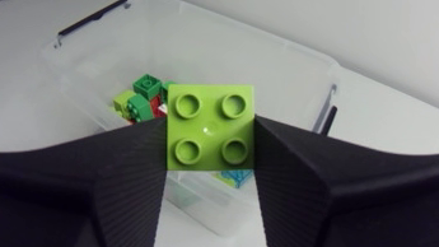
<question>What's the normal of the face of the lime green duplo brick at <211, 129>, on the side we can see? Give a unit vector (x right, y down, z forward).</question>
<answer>x=0.02, y=0.13, z=-0.99</answer>
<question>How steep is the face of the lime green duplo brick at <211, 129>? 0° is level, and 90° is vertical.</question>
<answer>46 degrees</answer>
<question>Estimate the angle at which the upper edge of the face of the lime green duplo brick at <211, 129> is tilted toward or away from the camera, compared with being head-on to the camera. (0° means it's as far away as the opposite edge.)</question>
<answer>Toward by 9 degrees</answer>
